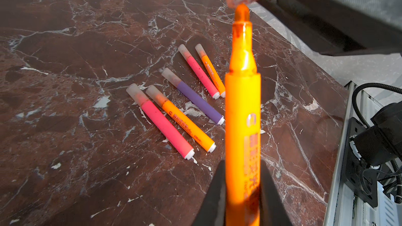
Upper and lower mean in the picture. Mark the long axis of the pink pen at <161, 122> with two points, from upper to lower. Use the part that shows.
<129, 85> and <192, 157>
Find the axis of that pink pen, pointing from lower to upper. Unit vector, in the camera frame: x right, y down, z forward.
(-0.69, -0.68, 0.23)
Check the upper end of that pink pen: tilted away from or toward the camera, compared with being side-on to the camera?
away
